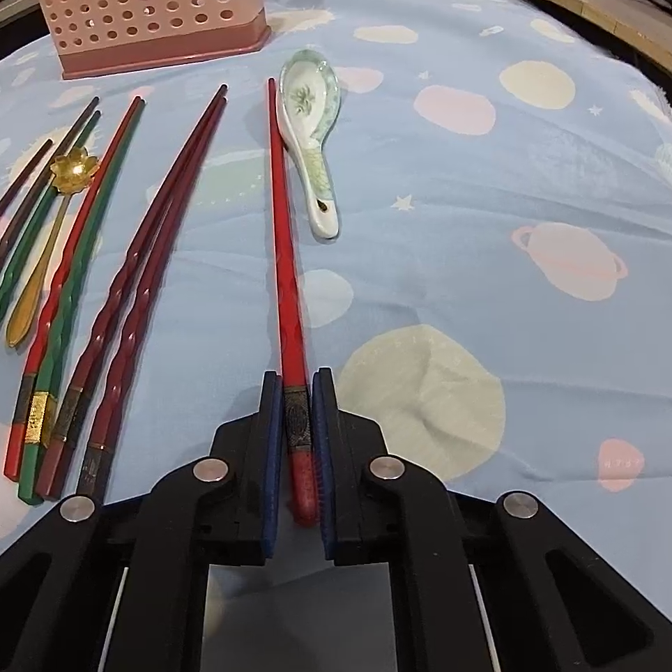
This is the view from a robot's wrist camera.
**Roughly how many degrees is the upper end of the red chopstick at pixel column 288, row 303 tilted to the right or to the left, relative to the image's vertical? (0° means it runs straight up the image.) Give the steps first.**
Ends: upper column 271, row 79; lower column 307, row 526
Result: left by 5°

